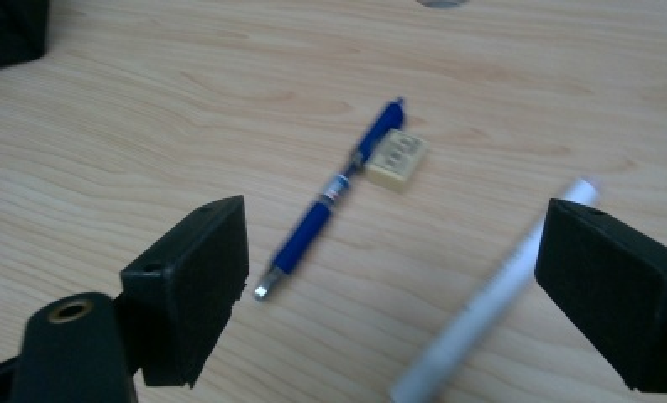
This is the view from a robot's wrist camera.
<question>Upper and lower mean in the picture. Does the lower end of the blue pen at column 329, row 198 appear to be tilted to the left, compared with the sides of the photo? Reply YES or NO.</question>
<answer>YES</answer>
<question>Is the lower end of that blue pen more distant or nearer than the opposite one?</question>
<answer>Nearer</answer>
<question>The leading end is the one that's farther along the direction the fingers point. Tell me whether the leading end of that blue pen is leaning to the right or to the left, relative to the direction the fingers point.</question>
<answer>Right</answer>
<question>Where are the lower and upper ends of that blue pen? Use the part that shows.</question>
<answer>column 258, row 299 and column 400, row 98</answer>
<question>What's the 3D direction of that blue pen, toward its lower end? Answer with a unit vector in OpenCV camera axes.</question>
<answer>x=-0.51, y=0.73, z=-0.45</answer>
